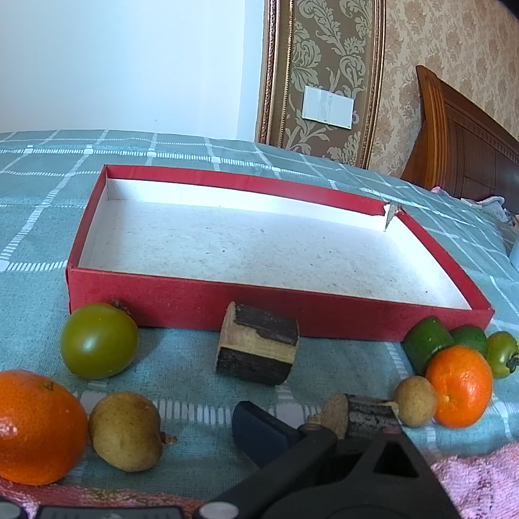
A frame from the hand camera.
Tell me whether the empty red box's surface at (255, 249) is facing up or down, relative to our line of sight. Up.
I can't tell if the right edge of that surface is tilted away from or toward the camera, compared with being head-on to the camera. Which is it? Away.
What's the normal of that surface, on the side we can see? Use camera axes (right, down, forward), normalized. x=0.24, y=-0.84, z=-0.48
